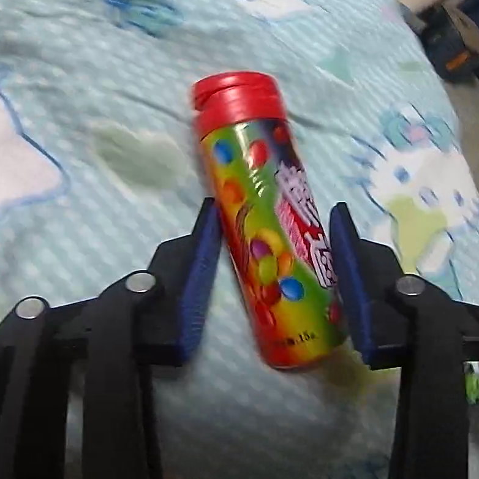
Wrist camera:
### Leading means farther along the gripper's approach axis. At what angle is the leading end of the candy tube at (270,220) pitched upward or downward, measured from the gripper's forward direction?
51 degrees up

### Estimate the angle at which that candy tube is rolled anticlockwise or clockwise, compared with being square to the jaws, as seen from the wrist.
20 degrees anticlockwise

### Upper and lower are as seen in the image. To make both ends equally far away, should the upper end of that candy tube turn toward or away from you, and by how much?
turn it 9 degrees toward me

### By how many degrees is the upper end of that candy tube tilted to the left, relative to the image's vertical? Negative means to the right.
16

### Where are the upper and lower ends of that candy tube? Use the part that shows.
(230,71) and (313,366)

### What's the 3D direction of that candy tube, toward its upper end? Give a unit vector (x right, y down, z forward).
[-0.24, -0.96, 0.11]

